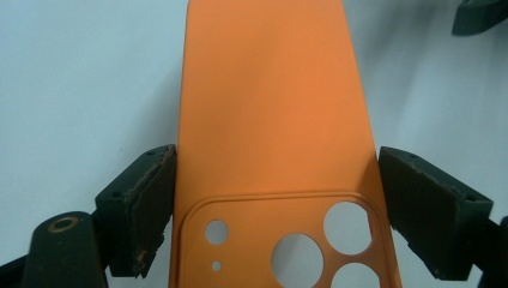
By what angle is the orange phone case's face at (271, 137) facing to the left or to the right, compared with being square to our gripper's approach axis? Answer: to the right by 1°
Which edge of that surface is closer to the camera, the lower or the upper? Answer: the lower edge
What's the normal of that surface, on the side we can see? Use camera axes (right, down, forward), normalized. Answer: x=0.02, y=-0.34, z=-0.94
